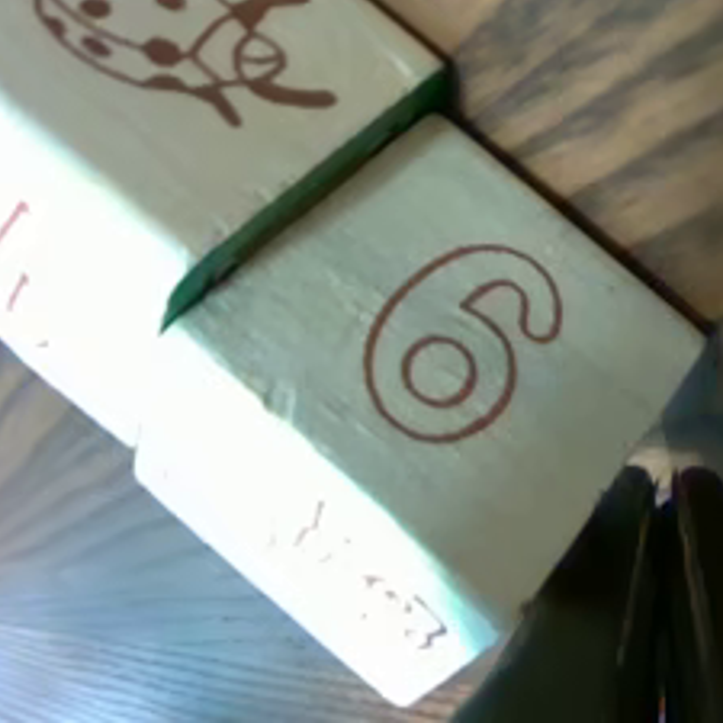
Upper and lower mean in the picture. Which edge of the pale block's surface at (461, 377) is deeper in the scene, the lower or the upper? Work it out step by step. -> Normal (right, down, forward): x=0.15, y=-0.29, z=-0.95
Result: upper
